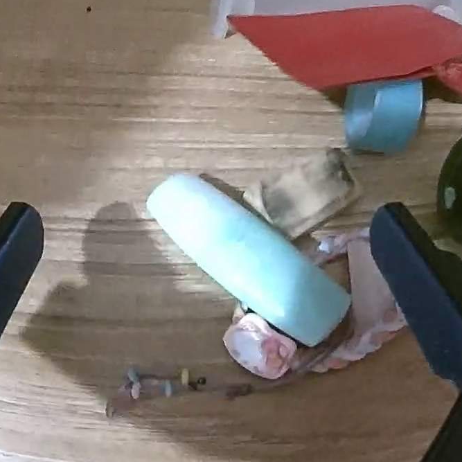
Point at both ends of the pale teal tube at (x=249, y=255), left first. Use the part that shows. (x=167, y=176) and (x=335, y=330)
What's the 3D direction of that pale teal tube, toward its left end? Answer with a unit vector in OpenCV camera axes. (-0.68, -0.65, 0.33)
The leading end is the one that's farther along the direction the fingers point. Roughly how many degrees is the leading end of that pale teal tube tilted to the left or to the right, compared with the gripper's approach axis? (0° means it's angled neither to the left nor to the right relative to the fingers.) left by 44°
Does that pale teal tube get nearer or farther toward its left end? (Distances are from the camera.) farther
